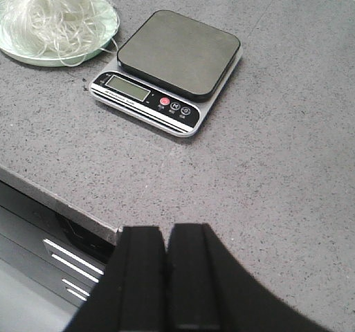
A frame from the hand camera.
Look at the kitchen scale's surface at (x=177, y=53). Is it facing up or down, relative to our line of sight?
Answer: Up
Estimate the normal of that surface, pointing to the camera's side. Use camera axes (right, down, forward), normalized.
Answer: x=0.15, y=-0.53, z=-0.83
